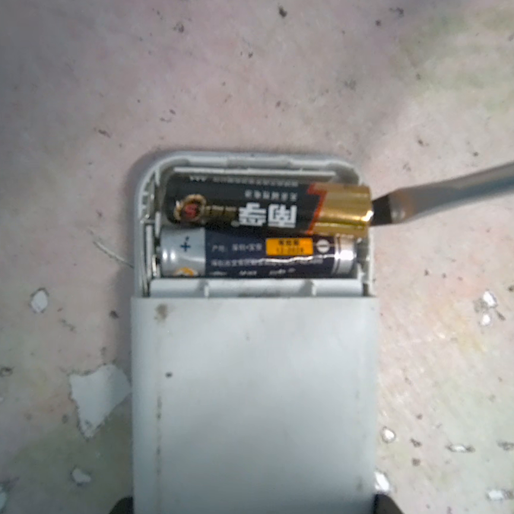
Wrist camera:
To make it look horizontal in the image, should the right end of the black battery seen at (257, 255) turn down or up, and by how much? Turn it up by 4 deg.
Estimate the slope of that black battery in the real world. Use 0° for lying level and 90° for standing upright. 1 deg.
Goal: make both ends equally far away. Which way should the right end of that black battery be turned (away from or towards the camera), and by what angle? Turn it towards the camera by 6 deg.
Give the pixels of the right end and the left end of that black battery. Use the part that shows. (356, 262) and (158, 249)
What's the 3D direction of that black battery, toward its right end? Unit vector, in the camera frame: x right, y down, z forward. x=0.99, y=0.06, z=0.09
